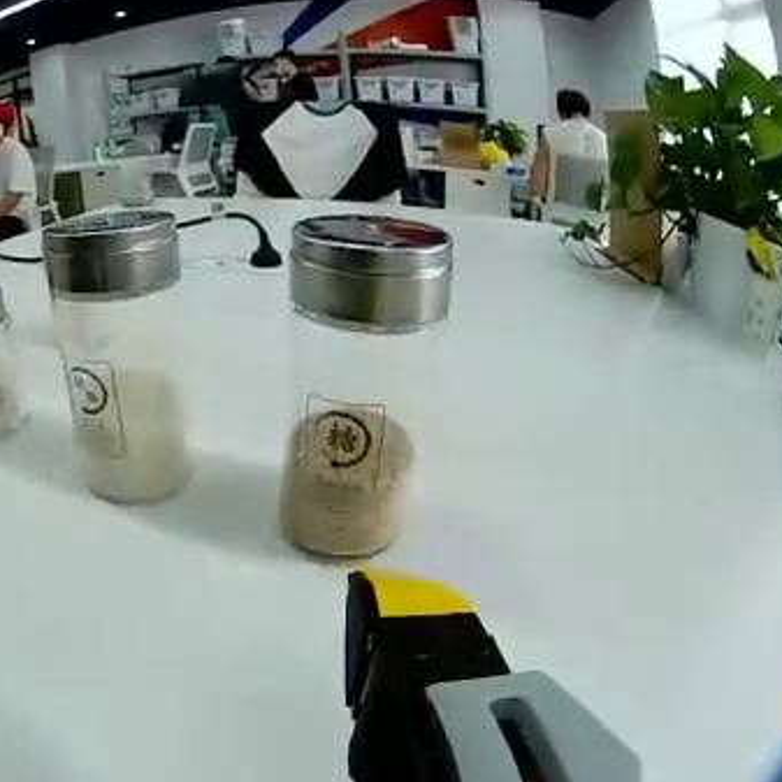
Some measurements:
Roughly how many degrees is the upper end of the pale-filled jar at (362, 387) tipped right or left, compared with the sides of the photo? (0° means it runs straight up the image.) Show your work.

Ends: upper (371, 214); lower (335, 557)
Result: 6 degrees right

